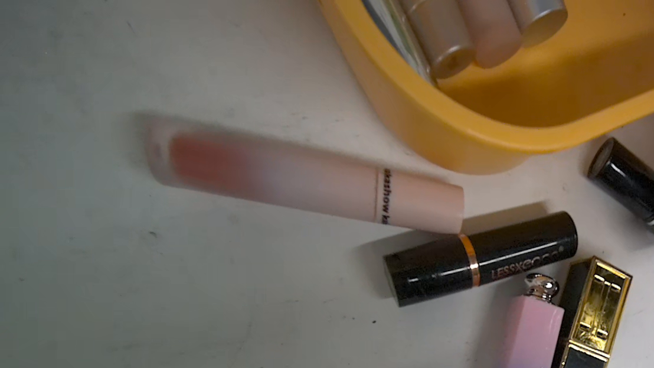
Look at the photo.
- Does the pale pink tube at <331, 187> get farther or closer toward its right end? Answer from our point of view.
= closer
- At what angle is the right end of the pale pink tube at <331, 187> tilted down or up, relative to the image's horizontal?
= 11 degrees down
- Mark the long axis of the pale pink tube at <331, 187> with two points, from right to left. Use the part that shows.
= <463, 213> and <146, 150>
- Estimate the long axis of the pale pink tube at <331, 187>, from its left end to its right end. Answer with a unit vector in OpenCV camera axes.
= x=0.98, y=0.11, z=-0.15
